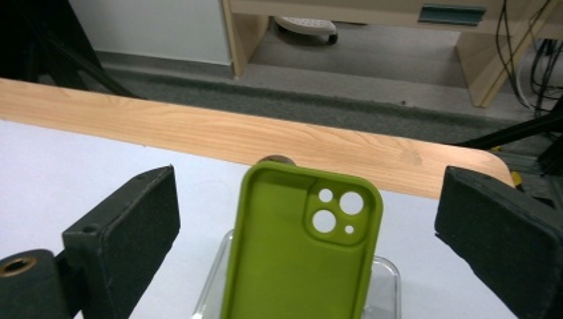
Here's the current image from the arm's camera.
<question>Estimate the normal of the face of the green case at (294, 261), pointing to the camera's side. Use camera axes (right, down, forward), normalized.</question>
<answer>x=-0.09, y=-0.04, z=-1.00</answer>
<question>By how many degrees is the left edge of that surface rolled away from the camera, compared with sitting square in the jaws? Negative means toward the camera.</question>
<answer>5</answer>
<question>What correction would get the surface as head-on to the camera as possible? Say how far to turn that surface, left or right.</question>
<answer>turn it right by 3°</answer>
